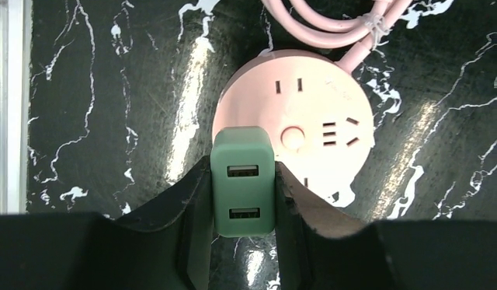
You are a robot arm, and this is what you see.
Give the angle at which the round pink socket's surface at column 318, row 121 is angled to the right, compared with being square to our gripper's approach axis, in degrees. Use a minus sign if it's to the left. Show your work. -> Normal (right, down, forward): x=0.03, y=0.39, z=-0.92
Fingers: x=0.01, y=-0.80, z=0.61
Result: 2
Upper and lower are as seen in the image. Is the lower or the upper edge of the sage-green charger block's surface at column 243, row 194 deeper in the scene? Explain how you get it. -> Normal (right, down, forward): x=0.00, y=0.14, z=-0.99
Result: the lower edge
